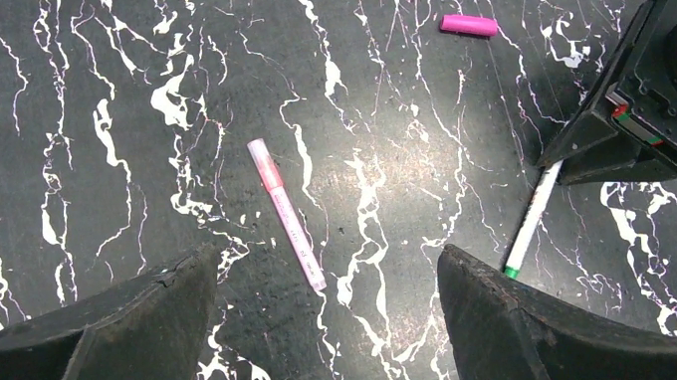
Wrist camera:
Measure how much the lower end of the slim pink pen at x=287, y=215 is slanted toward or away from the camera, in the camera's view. Toward the camera by 4°.
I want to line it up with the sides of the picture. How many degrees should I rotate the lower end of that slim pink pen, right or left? Turn it left by 24°.
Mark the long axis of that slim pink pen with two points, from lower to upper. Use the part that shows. x=320, y=290 and x=254, y=140
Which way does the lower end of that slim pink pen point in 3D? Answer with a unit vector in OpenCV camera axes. [0.41, 0.91, -0.07]
